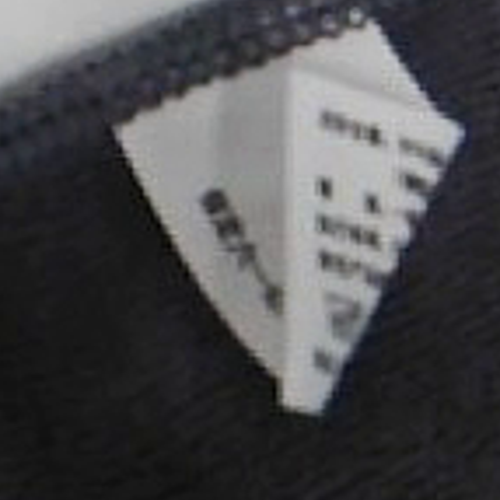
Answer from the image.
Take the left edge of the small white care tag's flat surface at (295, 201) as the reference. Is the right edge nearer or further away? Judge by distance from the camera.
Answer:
further away
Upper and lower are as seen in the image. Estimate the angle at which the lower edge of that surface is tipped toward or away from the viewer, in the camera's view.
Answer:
3 deg away
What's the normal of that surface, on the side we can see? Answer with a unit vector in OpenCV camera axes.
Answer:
[0.47, 0.07, -0.88]
